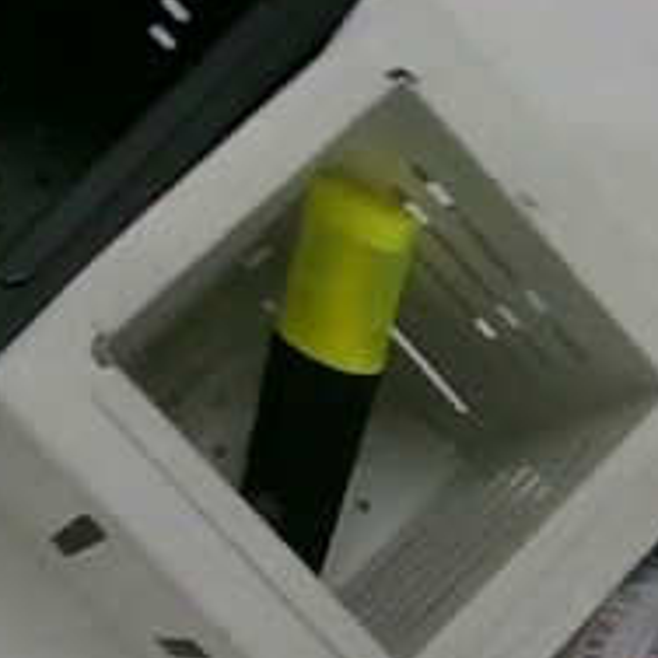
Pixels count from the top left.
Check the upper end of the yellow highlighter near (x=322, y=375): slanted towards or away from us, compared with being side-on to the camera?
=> towards
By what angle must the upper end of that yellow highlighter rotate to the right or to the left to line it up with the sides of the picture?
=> turn it left by 14°
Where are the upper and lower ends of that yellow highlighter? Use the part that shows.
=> (x=370, y=184) and (x=276, y=560)
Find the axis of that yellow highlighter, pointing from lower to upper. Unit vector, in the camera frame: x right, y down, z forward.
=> [0.22, -0.90, -0.38]
